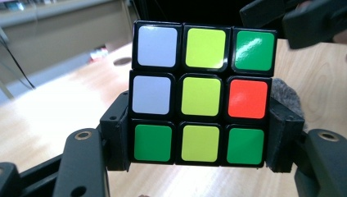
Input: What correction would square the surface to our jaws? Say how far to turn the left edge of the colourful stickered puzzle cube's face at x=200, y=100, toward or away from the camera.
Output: Turn it 3° toward the camera
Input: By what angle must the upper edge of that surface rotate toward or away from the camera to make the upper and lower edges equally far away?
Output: Turn it 8° away from the camera
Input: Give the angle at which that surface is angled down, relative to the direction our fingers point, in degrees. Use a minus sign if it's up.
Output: -11
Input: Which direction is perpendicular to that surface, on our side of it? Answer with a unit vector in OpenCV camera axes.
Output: (-0.06, 0.13, -0.99)
